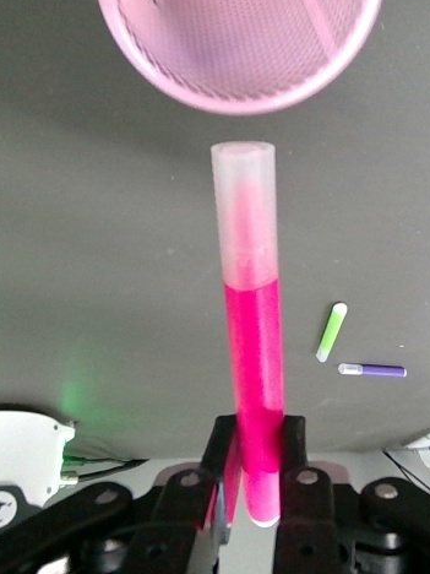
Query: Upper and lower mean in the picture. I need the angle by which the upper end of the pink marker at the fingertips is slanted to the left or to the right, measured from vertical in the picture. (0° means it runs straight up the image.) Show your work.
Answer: Ends: upper <244, 142>; lower <265, 525>
Result: To the left by 3 degrees.
